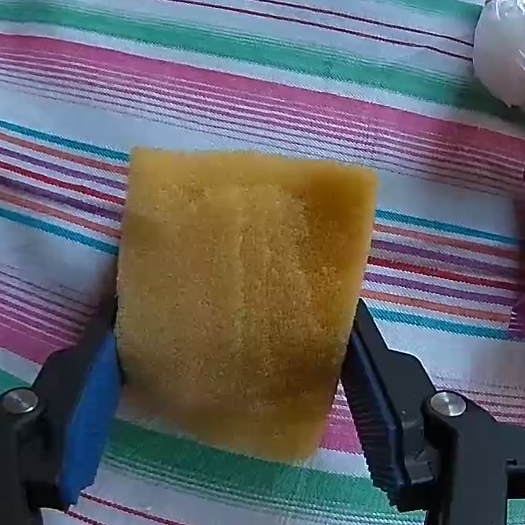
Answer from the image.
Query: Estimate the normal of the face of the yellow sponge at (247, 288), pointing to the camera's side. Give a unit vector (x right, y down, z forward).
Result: x=-0.02, y=0.04, z=-1.00
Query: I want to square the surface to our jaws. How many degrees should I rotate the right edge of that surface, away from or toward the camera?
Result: Turn it 5 deg away from the camera.
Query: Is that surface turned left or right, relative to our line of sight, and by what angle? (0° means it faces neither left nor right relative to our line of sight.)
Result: 3 deg left.
